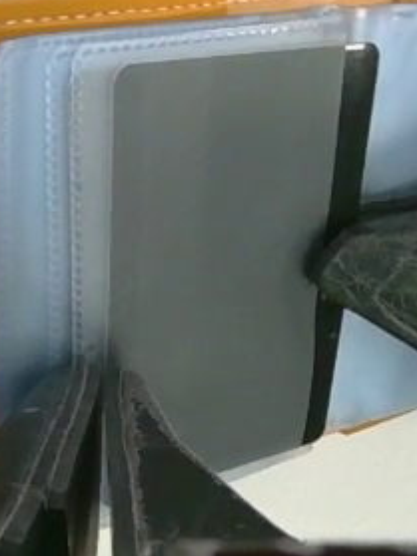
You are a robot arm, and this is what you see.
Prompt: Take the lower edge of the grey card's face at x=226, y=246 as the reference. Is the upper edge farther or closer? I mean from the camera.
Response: closer

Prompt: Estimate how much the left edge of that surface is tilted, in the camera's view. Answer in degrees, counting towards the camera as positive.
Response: 40

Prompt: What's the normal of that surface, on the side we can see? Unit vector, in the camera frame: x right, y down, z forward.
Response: [0.59, 0.32, -0.74]

